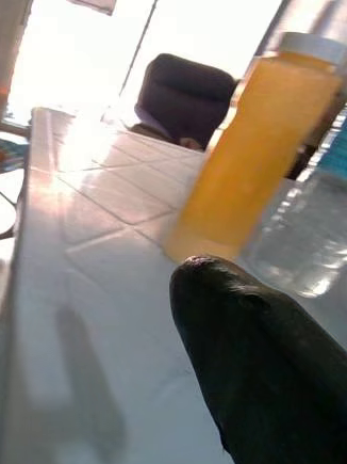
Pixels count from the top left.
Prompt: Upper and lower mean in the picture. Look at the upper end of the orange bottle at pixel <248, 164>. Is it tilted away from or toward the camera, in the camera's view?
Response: toward

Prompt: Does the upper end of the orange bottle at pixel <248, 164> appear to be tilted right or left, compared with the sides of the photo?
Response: right

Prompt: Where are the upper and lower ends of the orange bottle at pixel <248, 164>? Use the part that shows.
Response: <315, 35> and <194, 269>

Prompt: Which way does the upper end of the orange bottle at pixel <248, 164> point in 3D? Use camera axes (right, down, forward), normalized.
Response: x=0.37, y=-0.87, z=-0.32

